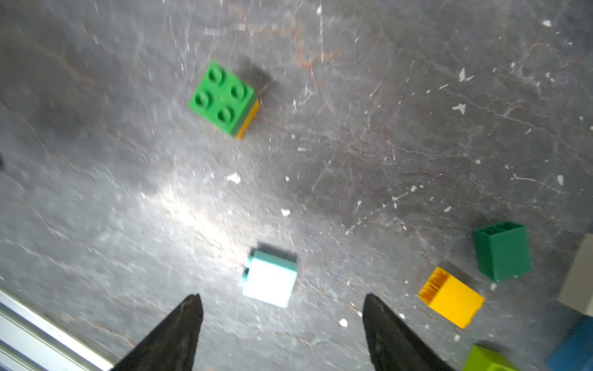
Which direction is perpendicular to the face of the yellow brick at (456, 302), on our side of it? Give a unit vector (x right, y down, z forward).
x=0.06, y=0.09, z=-0.99
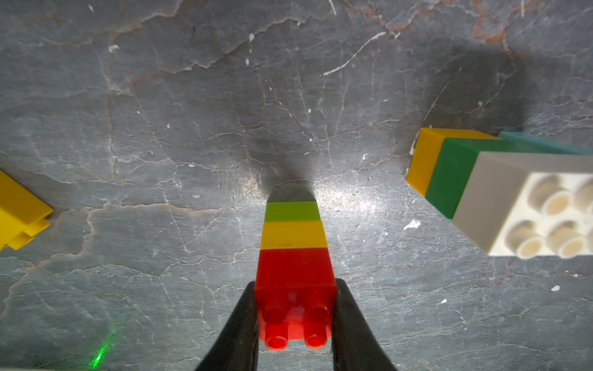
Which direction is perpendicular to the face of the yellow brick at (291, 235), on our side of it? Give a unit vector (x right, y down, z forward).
x=0.01, y=-0.86, z=-0.50
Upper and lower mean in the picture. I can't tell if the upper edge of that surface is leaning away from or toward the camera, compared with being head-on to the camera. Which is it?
Away
